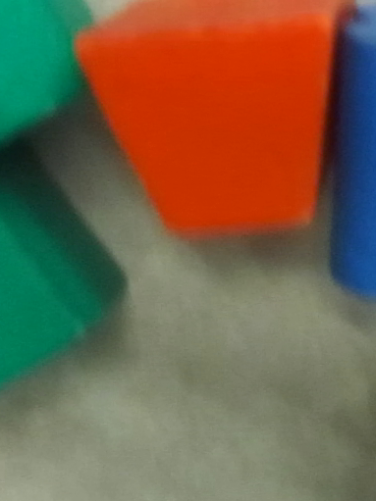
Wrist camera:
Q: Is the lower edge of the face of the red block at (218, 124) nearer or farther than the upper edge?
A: Farther
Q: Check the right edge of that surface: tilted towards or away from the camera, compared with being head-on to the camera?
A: Towards
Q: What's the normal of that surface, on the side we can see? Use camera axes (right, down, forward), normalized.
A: (-0.20, 0.38, -0.91)
